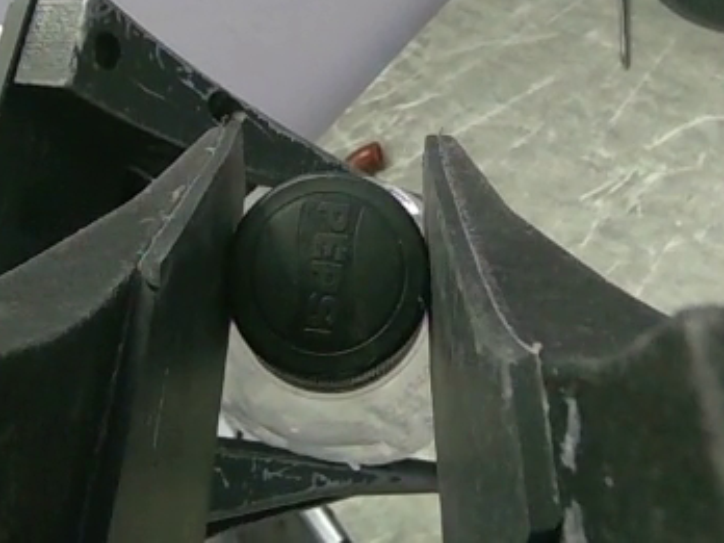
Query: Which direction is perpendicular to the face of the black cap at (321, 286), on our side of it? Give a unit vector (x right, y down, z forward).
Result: (-0.06, -0.05, -1.00)
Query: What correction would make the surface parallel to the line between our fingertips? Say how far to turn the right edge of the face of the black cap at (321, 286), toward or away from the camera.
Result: Turn it 3 degrees away from the camera
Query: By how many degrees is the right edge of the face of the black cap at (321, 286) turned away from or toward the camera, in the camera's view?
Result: 6 degrees toward
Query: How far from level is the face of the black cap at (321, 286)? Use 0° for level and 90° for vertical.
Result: 32 degrees
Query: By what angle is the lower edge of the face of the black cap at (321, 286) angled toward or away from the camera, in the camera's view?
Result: 2 degrees toward
